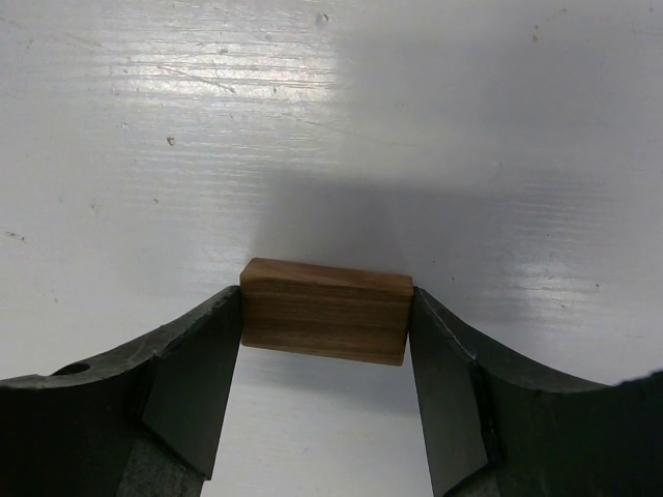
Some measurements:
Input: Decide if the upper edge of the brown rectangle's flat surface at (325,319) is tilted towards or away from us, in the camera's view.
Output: Towards
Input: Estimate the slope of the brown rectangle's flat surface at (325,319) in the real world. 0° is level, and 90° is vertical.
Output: 1 degree
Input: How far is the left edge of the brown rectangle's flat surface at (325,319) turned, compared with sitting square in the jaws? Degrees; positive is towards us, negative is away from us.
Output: -4
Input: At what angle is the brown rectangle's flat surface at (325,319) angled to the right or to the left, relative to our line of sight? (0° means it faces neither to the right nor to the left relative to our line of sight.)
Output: 8 degrees left
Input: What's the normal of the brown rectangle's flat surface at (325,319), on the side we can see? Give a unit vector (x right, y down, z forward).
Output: x=-0.10, y=0.36, z=-0.93
